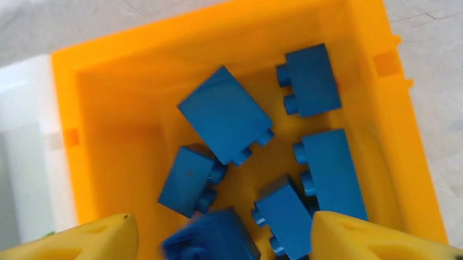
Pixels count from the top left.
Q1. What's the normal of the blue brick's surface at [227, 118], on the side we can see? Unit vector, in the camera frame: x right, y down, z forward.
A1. x=-0.14, y=0.00, z=-0.99

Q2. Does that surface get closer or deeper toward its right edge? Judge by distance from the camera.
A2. closer

